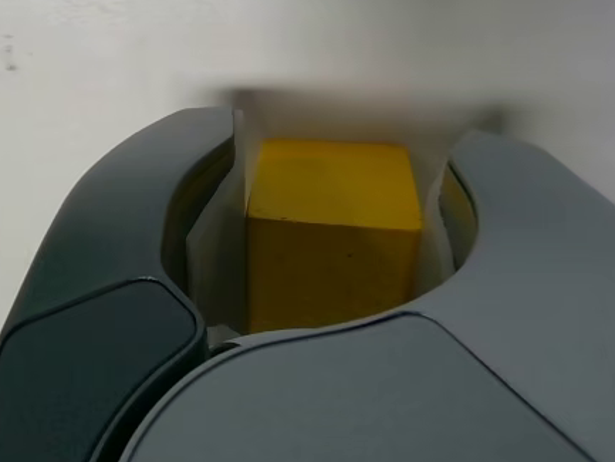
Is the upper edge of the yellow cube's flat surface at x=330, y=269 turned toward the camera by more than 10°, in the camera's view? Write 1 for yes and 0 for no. 1
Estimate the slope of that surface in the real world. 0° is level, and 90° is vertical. 7°
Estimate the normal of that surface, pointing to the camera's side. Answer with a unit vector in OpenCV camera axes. x=-0.03, y=0.49, z=-0.87
